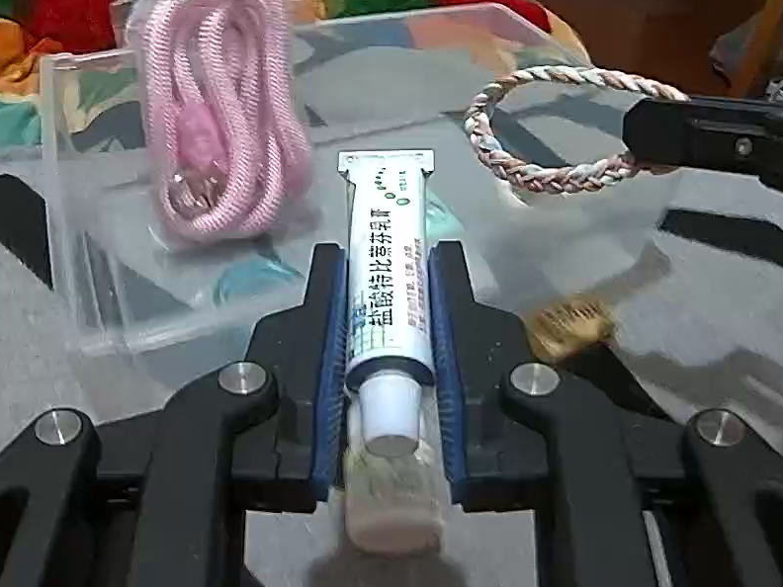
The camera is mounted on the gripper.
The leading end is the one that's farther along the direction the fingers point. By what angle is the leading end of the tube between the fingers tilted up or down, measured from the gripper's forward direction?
up by 23 degrees

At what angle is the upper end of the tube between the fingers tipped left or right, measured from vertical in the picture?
left by 1 degree

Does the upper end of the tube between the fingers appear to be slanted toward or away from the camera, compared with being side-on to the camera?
away

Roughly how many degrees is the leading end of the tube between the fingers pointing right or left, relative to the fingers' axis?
left by 1 degree

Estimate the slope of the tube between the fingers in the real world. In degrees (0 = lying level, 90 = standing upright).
5 degrees

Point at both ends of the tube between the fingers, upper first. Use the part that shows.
385,150 and 391,456

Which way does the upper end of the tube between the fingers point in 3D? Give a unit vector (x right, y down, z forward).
(-0.02, -0.82, 0.57)

